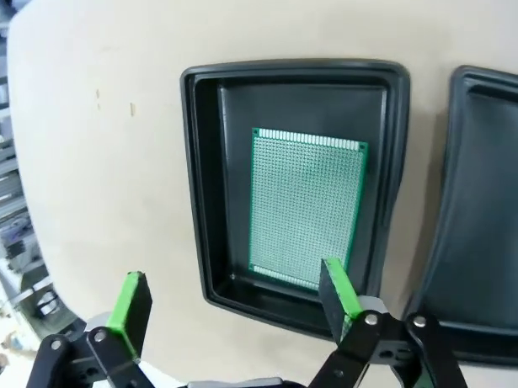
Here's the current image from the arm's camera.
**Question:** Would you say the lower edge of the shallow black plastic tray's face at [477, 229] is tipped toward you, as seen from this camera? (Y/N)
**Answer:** N

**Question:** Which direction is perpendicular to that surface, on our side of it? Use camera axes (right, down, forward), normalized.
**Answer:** [-0.43, 0.33, -0.84]

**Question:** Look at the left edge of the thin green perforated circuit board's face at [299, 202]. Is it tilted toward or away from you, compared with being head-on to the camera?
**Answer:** Away.

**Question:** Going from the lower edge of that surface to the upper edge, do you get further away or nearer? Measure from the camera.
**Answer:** Nearer.

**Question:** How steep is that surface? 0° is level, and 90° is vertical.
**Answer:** 1 degree.

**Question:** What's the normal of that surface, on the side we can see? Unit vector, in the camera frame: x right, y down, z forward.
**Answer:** [-0.44, 0.34, -0.83]

